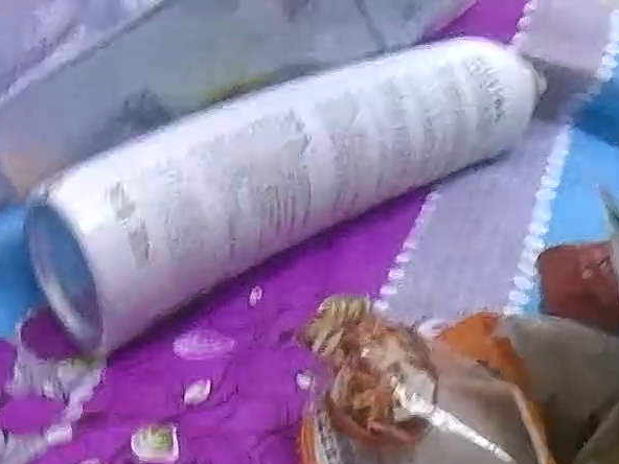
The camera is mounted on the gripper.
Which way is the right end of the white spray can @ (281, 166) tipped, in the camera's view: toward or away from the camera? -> away
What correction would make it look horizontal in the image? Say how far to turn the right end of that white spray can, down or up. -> turn it down by 24°
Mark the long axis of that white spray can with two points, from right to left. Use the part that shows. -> (537, 76) and (44, 298)
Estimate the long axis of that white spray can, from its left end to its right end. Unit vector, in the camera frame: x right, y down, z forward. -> x=0.73, y=-0.37, z=0.57
